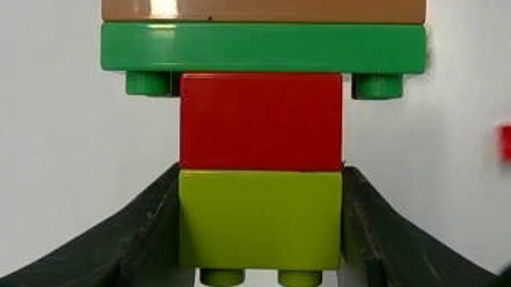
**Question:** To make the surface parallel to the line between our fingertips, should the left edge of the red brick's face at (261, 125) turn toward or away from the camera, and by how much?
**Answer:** turn it 1° toward the camera

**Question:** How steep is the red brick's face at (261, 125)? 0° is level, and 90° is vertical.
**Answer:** 13°

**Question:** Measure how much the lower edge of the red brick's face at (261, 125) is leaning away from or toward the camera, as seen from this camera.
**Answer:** 4° away

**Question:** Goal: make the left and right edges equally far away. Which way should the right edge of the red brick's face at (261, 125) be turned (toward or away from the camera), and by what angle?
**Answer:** turn it 4° away from the camera

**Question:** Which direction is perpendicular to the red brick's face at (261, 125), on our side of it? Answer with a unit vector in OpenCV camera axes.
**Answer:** x=-0.08, y=0.09, z=-0.99

